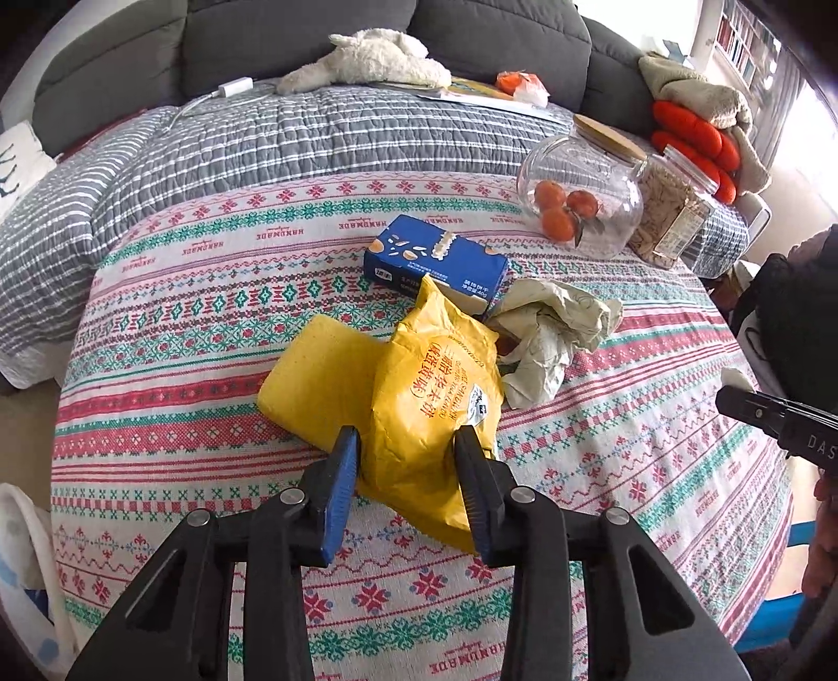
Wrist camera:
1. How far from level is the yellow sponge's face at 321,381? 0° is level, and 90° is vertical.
3 degrees.
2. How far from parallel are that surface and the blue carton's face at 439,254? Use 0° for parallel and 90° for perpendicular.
4 degrees.
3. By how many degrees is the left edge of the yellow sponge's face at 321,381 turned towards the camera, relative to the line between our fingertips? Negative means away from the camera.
4
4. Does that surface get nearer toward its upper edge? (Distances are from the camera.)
No.
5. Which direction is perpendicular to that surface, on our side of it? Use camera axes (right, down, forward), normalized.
(0.11, -0.53, -0.84)
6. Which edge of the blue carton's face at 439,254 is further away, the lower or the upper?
Upper.
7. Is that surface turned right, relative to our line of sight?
Yes.
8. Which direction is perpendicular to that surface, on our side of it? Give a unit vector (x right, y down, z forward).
(0.15, -0.57, -0.81)
